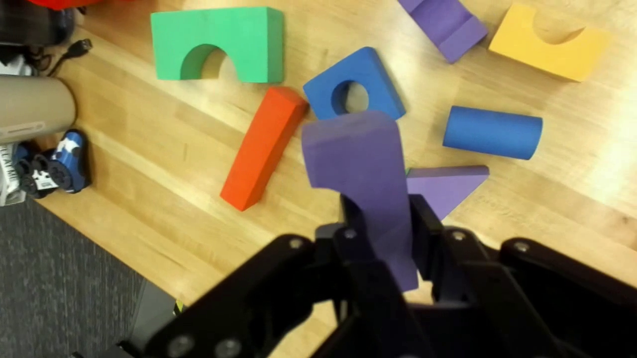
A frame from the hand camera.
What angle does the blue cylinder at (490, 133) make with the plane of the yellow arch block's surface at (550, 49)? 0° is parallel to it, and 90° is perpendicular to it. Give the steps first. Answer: Ends: right (539, 141); left (446, 127)
Axis, left to right (right, down, forward): [0.93, 0.21, -0.30]
Other normal: [-0.29, 0.19, -0.94]
Result: 3°
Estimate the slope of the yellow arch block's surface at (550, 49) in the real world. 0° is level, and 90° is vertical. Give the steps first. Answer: Normal (right, down, forward): [-0.29, 0.19, -0.94]
Up: [-0.37, 0.26, -0.89]
Result: 7°
